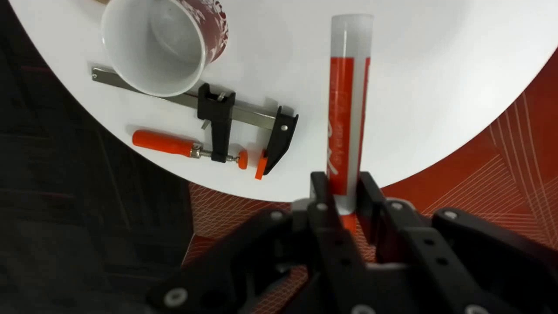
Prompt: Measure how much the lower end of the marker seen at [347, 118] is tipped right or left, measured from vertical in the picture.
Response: Left by 4°

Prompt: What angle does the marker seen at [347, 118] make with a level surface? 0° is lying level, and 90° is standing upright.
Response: 12°

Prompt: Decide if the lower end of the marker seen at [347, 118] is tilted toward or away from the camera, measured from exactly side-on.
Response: Away

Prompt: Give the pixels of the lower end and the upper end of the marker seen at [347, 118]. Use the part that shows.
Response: [340, 214] and [354, 14]

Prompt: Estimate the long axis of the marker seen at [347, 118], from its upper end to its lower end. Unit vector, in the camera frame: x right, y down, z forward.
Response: x=0.01, y=0.93, z=0.37

